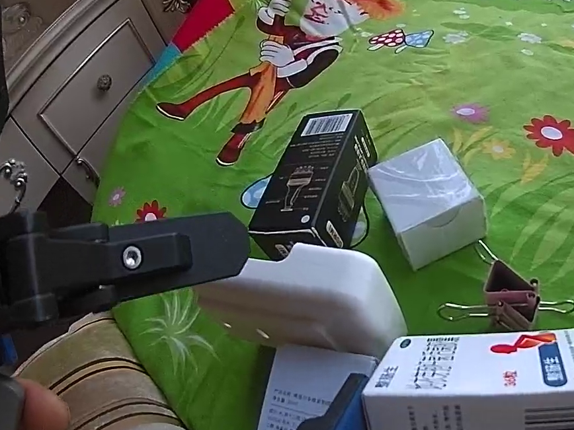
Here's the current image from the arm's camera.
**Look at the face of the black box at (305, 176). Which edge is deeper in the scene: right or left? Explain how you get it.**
Normal (right, down, forward): [-0.46, -0.61, -0.65]
Result: Left.

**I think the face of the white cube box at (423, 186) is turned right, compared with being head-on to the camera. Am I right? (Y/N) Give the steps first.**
Normal (right, down, forward): [-0.46, -0.57, -0.68]
Result: N

